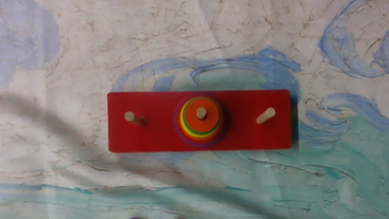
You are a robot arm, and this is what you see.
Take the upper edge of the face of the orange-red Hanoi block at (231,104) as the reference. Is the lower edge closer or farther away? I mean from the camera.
Closer

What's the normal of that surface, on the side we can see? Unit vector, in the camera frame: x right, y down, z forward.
(-0.01, -0.16, -0.99)

